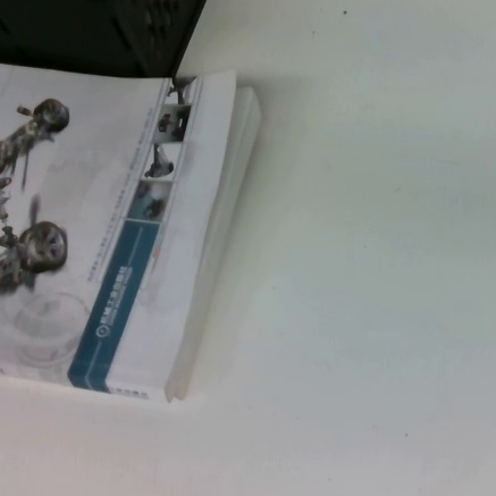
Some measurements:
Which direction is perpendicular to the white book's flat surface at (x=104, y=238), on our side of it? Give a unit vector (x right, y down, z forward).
[-0.22, -0.41, -0.89]
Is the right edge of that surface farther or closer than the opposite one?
Closer
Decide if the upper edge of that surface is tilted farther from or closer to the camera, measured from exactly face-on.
Farther
